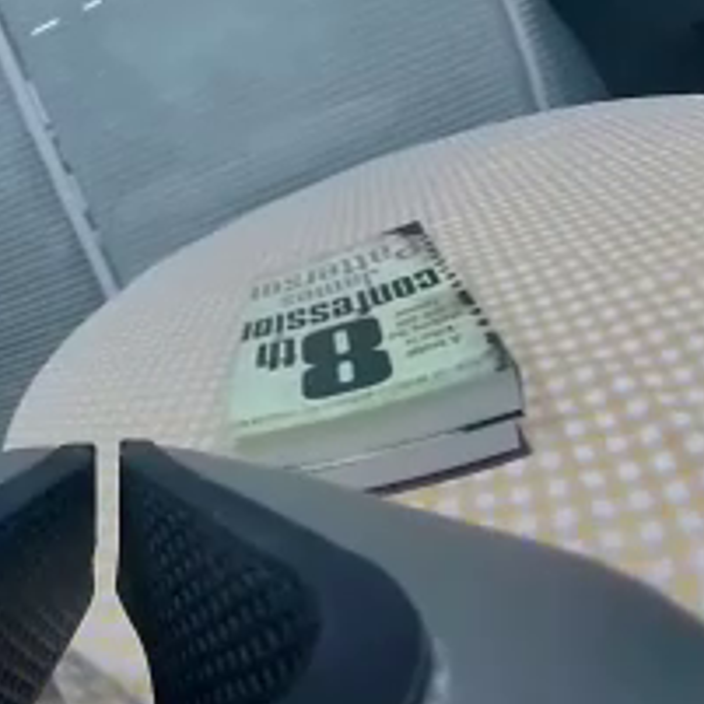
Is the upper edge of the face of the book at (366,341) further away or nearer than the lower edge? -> Further away.
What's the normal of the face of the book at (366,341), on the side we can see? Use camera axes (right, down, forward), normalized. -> x=-0.27, y=-0.81, z=-0.52
